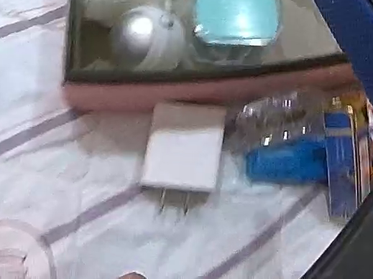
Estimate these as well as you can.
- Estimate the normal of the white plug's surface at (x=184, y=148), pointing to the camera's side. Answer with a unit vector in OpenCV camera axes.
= x=0.13, y=-0.21, z=-0.97
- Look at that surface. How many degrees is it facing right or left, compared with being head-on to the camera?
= Right by 8°.
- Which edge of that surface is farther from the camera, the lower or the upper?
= Upper.
